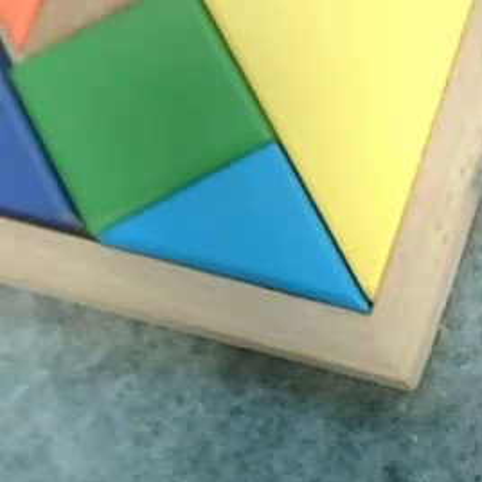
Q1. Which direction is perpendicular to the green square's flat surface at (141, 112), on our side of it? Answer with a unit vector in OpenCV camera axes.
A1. (-0.35, -0.36, -0.86)

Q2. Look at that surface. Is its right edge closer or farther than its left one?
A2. Closer

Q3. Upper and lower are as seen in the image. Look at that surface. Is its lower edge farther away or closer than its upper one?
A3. Closer

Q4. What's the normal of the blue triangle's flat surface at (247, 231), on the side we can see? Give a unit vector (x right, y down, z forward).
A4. (-0.35, -0.35, -0.87)

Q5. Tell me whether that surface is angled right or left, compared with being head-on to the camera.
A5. Left

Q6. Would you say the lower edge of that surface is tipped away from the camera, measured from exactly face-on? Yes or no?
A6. No

